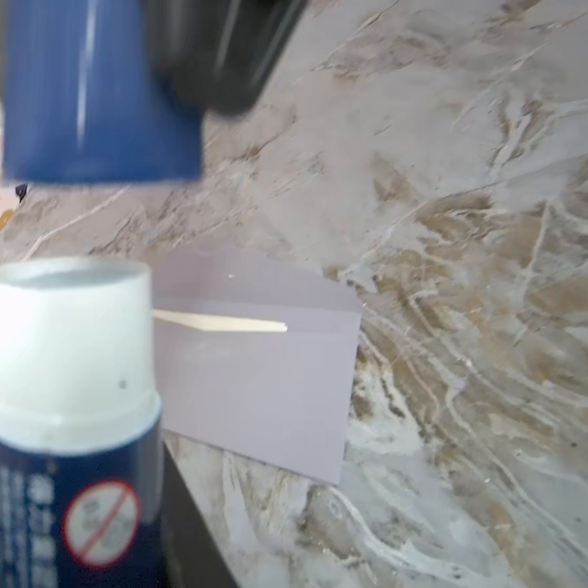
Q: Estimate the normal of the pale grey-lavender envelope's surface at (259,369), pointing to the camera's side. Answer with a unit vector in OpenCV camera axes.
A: (-0.24, -0.56, -0.79)
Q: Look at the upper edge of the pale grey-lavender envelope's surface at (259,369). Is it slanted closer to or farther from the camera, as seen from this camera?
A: farther
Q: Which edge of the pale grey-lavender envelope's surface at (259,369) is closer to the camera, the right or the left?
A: right
